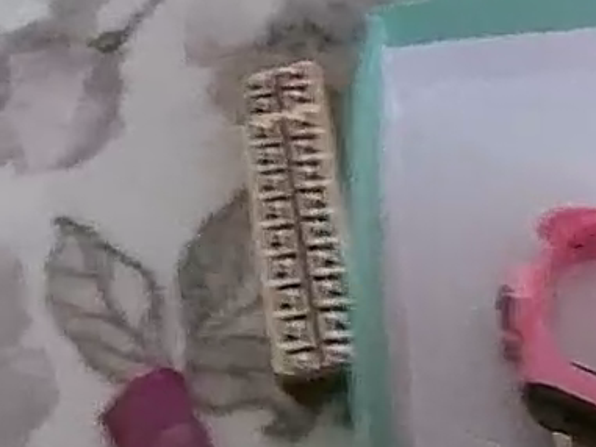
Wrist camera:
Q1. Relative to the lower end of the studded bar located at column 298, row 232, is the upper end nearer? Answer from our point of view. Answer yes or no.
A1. no

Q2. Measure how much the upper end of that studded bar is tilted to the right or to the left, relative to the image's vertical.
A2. left by 5°

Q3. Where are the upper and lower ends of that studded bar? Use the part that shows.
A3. column 286, row 61 and column 317, row 403

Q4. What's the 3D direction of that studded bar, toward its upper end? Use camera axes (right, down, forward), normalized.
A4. (-0.09, -0.85, 0.52)

